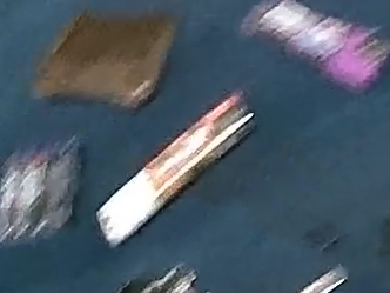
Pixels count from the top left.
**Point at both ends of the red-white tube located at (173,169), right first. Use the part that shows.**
(248,104) and (102,237)

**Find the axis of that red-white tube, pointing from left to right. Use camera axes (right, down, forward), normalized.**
(0.78, -0.62, -0.11)

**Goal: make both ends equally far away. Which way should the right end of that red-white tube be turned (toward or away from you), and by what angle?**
Turn it 9° away from me.

